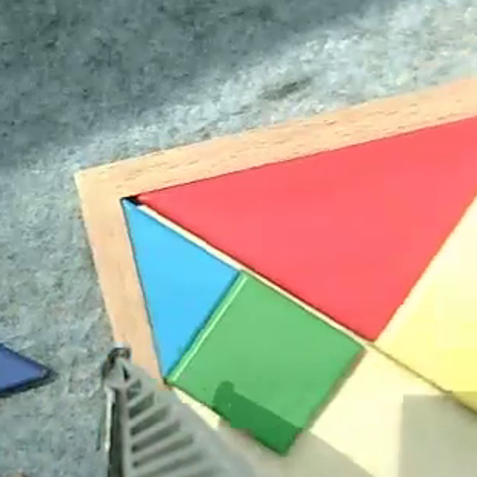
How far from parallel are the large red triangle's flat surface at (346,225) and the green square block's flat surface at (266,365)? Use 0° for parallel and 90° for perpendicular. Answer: 1°
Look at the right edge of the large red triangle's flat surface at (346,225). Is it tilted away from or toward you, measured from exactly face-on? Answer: Away
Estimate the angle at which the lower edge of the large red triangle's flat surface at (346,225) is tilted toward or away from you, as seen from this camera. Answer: 1° toward
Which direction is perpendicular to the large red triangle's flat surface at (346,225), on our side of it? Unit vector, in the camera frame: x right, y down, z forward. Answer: (0.24, 0.00, -0.97)
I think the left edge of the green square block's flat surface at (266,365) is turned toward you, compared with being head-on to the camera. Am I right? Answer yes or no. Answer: Yes
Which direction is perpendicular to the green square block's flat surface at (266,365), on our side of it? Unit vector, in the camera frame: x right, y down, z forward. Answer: (0.23, 0.02, -0.97)
